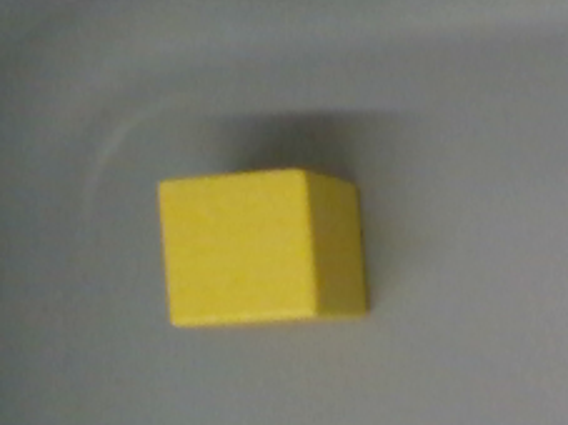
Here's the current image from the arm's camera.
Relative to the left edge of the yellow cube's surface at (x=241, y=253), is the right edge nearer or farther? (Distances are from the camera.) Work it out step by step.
Normal (right, down, forward): x=-0.36, y=-0.10, z=-0.93
Result: Nearer.
